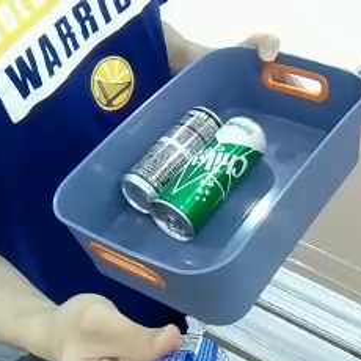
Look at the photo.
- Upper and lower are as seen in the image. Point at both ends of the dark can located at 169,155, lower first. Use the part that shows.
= 127,201 and 212,112
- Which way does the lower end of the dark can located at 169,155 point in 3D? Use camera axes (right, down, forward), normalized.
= x=-0.61, y=0.68, z=-0.41
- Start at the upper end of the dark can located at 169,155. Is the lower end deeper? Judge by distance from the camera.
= no
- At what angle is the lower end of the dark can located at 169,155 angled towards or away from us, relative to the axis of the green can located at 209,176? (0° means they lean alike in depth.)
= away by 1 degree
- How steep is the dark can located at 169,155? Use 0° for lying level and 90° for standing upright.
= 4 degrees
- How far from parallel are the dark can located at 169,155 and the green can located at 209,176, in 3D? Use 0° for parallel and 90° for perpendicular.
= 2 degrees
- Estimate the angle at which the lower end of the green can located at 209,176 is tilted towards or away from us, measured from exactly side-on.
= towards by 28 degrees
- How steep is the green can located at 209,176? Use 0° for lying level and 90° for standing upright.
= 3 degrees
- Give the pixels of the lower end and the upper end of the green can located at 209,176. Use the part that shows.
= 163,230 and 256,124
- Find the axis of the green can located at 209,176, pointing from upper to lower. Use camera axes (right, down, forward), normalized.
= x=-0.60, y=0.68, z=-0.43
